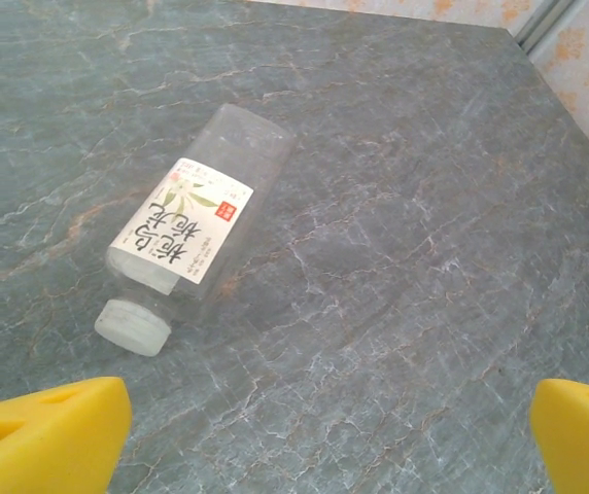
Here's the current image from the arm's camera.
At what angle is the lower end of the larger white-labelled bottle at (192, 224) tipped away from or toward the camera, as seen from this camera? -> toward the camera by 28°
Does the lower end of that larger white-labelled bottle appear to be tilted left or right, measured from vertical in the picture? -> left
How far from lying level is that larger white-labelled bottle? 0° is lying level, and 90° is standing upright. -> 3°
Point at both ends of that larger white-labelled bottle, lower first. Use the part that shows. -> (116, 344) and (262, 113)
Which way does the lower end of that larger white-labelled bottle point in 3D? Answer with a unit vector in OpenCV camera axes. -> x=-0.36, y=0.80, z=-0.48
